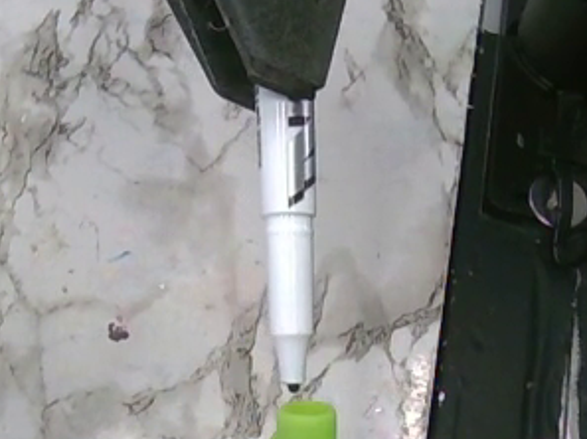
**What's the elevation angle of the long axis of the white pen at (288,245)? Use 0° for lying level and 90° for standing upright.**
25 deg

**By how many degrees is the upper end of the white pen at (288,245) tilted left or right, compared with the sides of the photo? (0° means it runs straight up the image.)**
left by 1 deg

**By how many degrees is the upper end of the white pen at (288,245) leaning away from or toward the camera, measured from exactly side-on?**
away from the camera by 4 deg

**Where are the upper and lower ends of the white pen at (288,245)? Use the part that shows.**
(285,87) and (292,390)

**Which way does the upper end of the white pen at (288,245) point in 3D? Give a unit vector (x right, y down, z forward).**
(-0.01, -1.00, 0.09)

